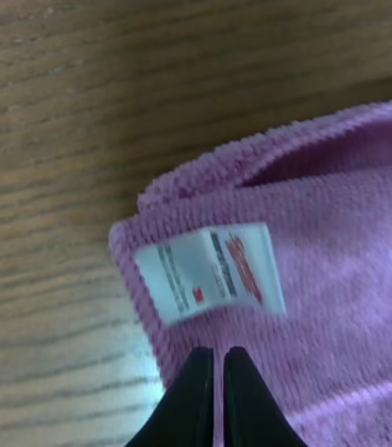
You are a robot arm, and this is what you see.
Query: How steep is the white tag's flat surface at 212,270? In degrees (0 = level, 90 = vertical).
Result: 7°.
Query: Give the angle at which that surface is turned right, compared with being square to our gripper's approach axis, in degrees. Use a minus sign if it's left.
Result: 5
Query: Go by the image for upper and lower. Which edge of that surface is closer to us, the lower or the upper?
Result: Upper.
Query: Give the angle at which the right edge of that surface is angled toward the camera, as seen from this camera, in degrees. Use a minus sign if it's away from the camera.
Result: -5
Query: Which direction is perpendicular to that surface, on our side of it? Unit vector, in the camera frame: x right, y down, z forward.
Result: x=0.04, y=0.20, z=-0.98
